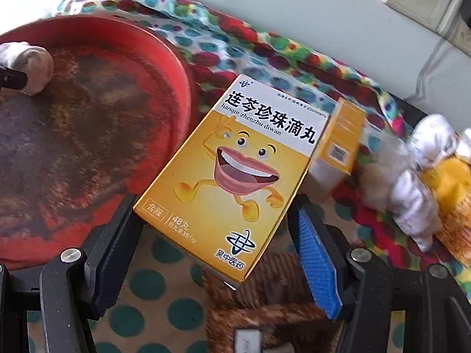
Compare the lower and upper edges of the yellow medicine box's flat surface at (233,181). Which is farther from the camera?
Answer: Upper
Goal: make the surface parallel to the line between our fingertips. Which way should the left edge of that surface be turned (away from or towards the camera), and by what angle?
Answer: Turn it 2 degrees towards the camera
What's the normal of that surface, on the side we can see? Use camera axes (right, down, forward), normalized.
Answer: (0.04, -0.42, -0.91)
